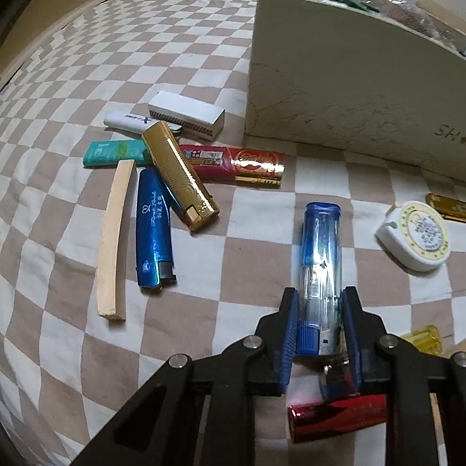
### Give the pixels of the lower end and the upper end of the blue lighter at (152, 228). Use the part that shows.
(157, 288) and (153, 167)

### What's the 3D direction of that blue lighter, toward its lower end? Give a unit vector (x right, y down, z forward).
(0.20, 0.88, -0.43)

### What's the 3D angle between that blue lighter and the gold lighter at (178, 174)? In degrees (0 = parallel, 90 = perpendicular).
28°

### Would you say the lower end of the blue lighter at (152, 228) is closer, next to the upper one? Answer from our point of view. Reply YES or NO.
YES

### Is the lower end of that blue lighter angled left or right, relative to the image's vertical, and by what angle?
2° right

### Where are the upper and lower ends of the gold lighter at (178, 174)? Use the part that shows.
(151, 126) and (207, 222)

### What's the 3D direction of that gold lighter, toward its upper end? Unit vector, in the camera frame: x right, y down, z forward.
(-0.58, -0.80, 0.16)

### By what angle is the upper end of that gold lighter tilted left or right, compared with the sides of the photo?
30° left

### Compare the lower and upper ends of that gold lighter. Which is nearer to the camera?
the lower end

